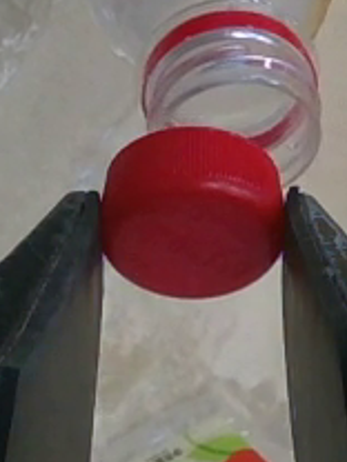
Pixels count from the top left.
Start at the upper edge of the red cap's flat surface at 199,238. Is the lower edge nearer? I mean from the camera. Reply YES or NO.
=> NO
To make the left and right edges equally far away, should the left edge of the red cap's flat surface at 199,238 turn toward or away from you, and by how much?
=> Turn it 3 deg away from me.
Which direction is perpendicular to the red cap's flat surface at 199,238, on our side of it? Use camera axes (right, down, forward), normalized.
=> [0.01, 0.75, -0.67]
